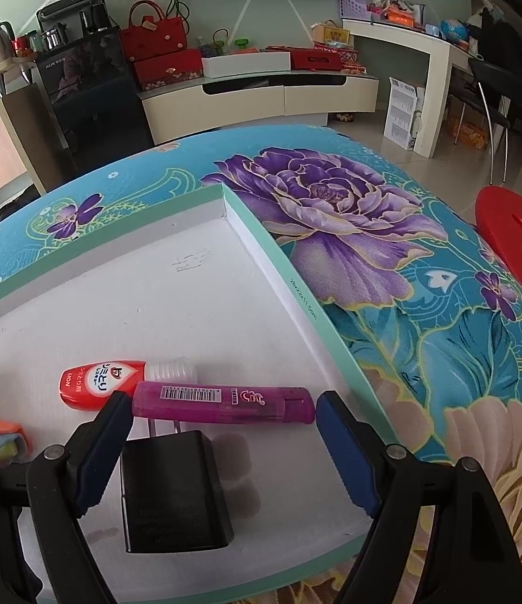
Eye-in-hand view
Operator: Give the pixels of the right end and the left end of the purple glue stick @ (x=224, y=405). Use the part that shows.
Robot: (x=315, y=403) and (x=132, y=400)
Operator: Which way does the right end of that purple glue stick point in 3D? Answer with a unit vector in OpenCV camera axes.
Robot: [0.98, 0.05, 0.20]
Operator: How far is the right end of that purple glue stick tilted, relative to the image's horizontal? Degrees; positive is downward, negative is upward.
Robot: 1
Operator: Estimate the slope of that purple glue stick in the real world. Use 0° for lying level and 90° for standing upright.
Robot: 13°
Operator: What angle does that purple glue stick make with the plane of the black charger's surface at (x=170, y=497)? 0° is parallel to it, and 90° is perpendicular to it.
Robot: 12°
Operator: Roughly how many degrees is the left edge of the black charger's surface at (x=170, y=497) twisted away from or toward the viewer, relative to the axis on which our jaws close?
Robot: 8° away
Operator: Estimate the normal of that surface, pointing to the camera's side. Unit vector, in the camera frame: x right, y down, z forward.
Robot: [-0.03, -0.63, -0.78]
